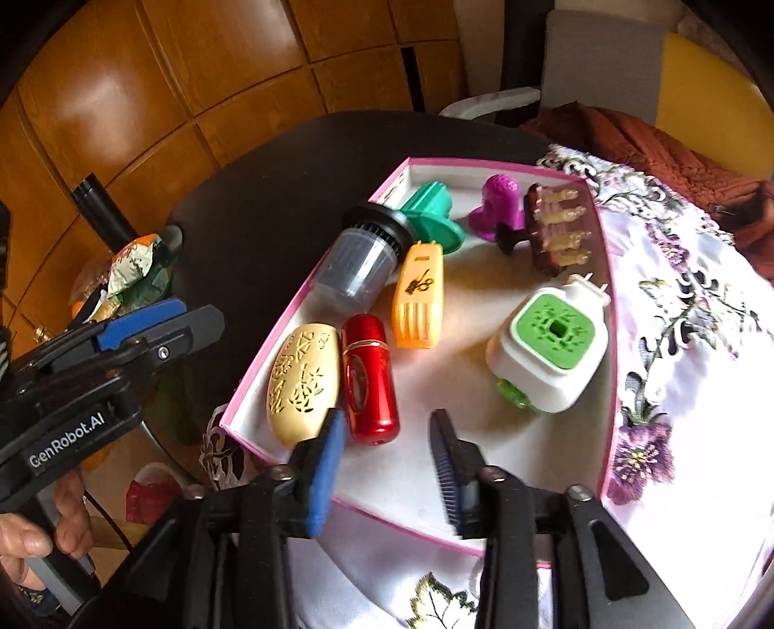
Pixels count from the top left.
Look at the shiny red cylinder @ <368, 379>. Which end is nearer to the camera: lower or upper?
lower
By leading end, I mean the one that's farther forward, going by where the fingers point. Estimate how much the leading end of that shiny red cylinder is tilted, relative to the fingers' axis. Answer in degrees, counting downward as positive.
-44
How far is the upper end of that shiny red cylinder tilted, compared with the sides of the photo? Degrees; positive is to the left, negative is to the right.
6
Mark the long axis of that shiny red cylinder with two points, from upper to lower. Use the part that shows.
<361, 314> and <376, 445>
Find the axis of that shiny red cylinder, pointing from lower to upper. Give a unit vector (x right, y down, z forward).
[-0.13, -0.81, 0.58]
